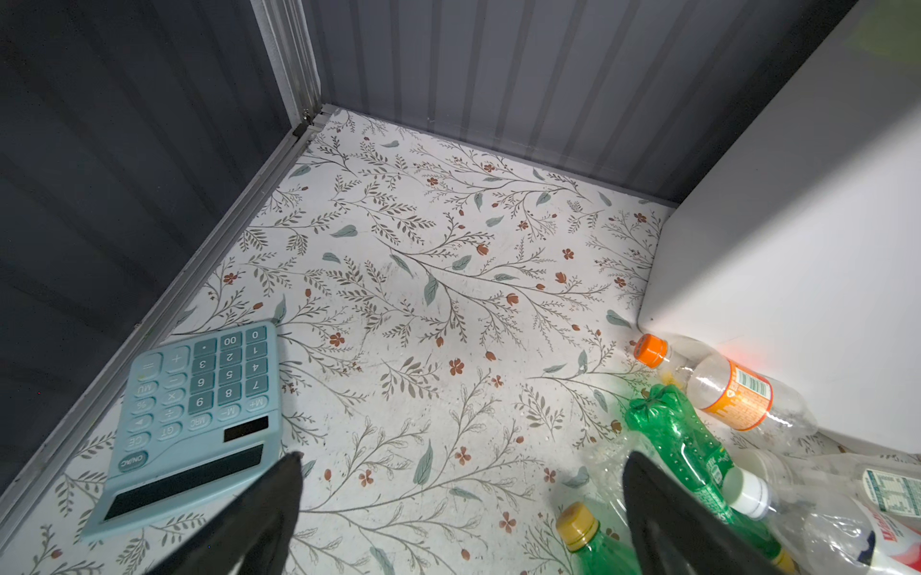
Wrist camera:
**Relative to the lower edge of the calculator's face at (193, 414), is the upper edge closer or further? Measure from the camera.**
Further

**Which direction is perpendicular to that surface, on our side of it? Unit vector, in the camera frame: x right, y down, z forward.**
x=0.10, y=-0.62, z=-0.78

